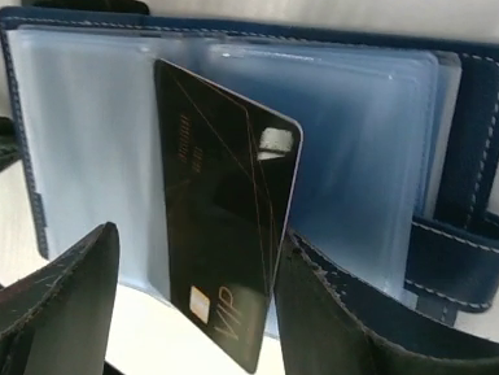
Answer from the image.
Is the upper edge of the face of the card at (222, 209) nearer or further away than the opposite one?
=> nearer
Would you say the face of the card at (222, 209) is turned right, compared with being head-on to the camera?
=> no
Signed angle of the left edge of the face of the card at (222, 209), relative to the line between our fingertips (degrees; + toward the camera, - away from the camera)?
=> -45
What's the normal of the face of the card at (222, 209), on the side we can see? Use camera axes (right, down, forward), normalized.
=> [-0.65, 0.31, -0.69]
